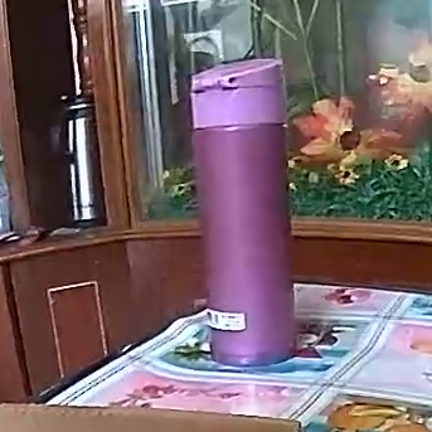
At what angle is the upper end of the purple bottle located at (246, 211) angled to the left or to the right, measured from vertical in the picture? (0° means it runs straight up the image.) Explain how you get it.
Ends: upper (244, 59); lower (249, 364)
Result: left by 1°
